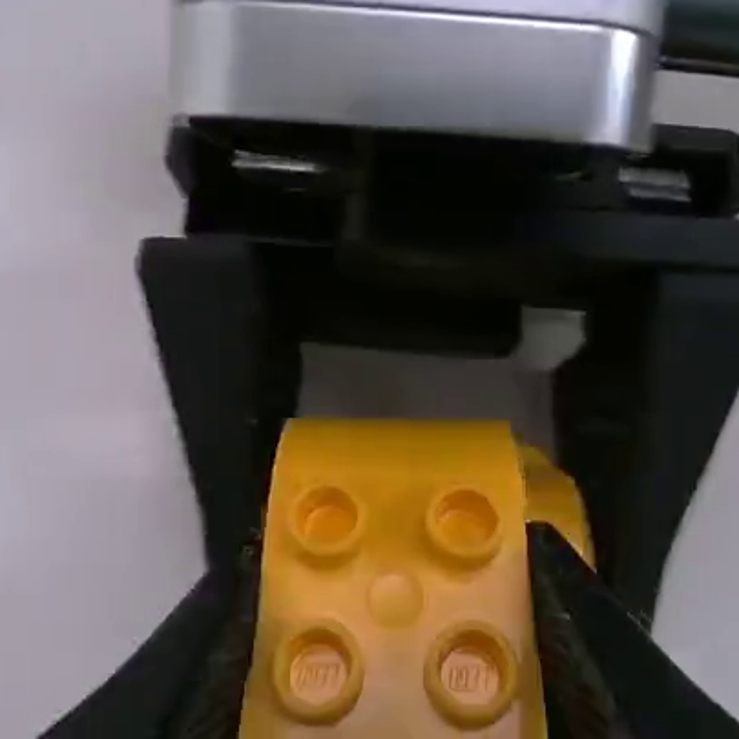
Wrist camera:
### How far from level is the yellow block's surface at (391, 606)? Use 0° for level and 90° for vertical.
1 degree

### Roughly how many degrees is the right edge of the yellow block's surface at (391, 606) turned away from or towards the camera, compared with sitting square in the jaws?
Away from the camera by 2 degrees

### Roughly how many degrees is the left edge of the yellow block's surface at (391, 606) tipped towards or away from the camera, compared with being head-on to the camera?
Towards the camera by 1 degree

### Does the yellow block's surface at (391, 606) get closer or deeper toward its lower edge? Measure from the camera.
Closer

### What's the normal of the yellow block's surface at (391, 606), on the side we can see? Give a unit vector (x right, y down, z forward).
(0.00, -0.54, -0.84)

